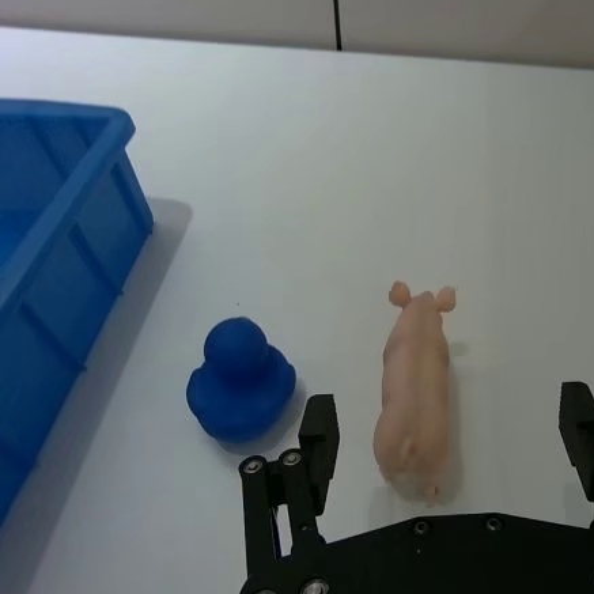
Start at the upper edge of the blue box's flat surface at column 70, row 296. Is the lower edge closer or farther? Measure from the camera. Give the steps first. Normal (right, down, forward): [0.98, 0.08, -0.15]
Result: Farther.
